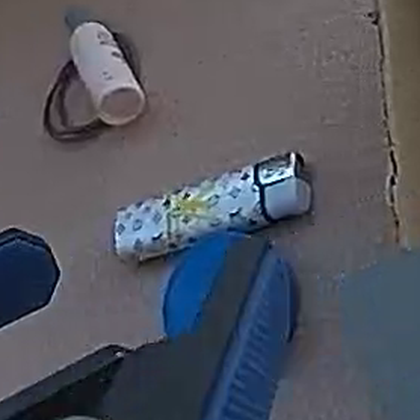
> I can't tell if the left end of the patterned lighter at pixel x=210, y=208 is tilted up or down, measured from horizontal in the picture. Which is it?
down
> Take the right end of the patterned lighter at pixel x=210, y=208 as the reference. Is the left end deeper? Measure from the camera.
yes
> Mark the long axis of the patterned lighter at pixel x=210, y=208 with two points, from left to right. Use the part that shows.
x=111, y=240 and x=310, y=176
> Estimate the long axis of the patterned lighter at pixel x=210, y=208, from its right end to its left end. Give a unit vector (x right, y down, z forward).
(-0.81, 0.27, 0.52)
